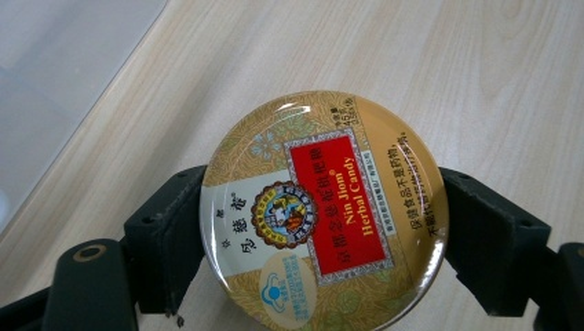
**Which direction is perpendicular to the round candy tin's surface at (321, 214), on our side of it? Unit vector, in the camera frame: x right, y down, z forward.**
[0.01, -0.17, -0.98]

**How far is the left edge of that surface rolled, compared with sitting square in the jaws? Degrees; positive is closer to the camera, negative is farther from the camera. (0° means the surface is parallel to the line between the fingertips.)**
0

